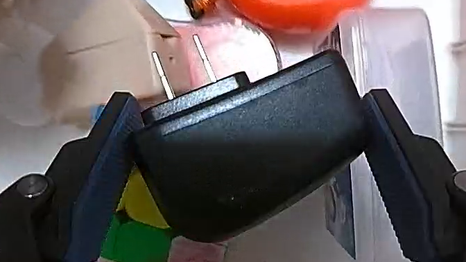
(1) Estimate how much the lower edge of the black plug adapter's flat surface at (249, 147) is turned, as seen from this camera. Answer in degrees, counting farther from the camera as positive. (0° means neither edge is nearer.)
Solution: 3
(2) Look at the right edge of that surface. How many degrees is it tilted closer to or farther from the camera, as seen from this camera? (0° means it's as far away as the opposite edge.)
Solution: Farther by 6 degrees
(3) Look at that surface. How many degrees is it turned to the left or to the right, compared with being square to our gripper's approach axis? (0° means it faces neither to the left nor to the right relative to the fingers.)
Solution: Right by 7 degrees
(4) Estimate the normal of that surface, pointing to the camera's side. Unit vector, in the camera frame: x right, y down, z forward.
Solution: (0.06, 0.02, -1.00)
